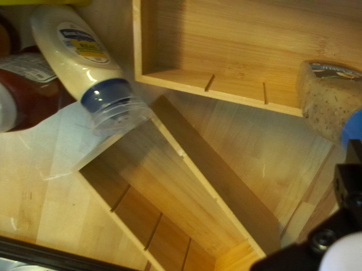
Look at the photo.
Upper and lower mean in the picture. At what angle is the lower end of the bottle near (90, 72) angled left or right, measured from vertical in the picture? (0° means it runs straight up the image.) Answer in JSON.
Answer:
{"direction": "right", "degrees": 34}
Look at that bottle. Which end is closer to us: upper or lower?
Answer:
The lower end
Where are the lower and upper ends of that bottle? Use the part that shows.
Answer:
(129, 129) and (43, 4)
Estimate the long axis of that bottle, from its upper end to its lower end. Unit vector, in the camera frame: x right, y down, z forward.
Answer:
[0.52, 0.79, -0.31]
